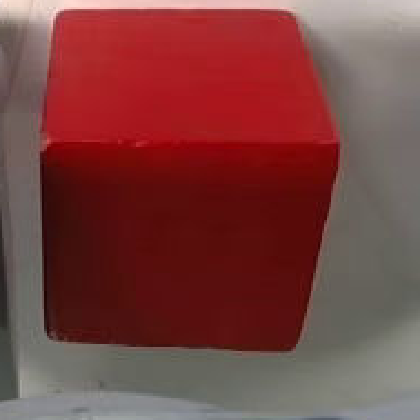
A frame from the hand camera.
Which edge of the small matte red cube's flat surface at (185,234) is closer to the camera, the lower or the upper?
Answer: the upper edge
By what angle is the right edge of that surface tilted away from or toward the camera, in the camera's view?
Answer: 5 degrees away from the camera
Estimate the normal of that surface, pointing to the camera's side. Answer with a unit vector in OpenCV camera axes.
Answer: x=0.10, y=0.56, z=-0.82
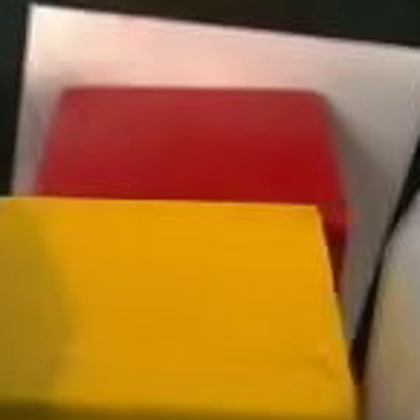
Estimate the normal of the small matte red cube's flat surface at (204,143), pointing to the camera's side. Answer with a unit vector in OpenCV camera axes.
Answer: x=0.07, y=-0.88, z=-0.47
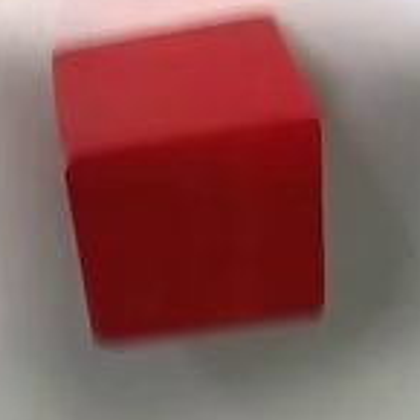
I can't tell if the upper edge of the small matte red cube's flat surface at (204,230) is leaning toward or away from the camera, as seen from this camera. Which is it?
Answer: toward the camera
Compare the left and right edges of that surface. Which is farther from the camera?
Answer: the right edge
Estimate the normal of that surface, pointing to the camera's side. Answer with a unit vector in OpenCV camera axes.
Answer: x=0.17, y=0.53, z=-0.83
